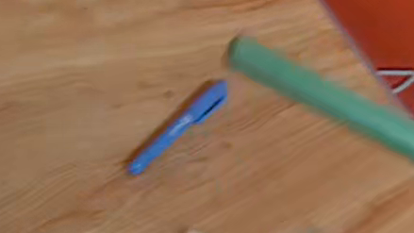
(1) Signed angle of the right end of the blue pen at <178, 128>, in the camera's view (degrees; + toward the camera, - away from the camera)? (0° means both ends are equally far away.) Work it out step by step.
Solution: Ends: right <227, 84>; left <128, 172>
Axis, left to right (right, down, forward): [0.51, -0.44, 0.73]
Result: -45
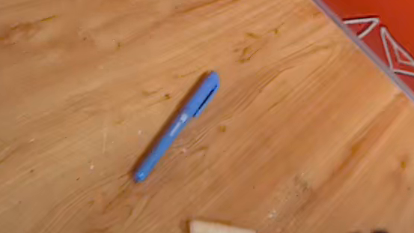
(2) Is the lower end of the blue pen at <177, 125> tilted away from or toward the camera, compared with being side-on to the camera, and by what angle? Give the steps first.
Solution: Ends: lower <133, 180>; upper <217, 74>
Axis, upper to lower (right, down, forward): [-0.47, 0.61, -0.64]
Result: toward by 38 degrees
